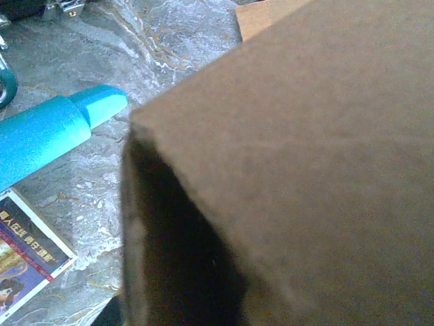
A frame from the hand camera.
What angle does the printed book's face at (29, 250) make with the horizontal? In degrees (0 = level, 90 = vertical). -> 0 degrees
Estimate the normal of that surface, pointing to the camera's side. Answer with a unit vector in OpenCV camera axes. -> [0.58, 0.02, -0.81]
